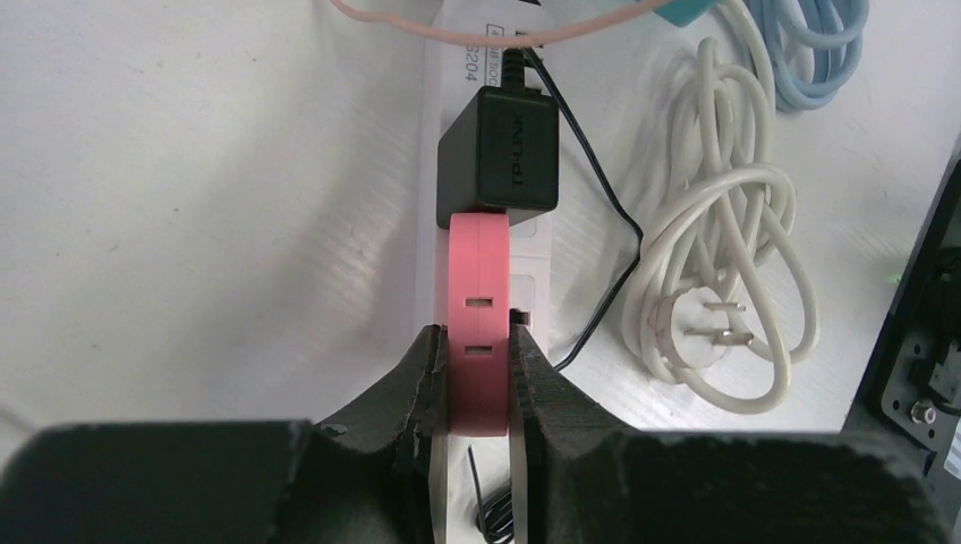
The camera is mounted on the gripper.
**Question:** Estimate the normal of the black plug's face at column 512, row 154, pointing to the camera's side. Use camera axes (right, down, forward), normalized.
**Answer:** x=0.32, y=-0.11, z=-0.94

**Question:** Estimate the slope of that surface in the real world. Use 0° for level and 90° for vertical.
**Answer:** 4°

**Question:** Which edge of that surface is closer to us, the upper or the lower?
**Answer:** lower

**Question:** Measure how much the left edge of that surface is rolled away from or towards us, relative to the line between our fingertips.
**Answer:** 20° towards

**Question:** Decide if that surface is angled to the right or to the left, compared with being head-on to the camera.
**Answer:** right

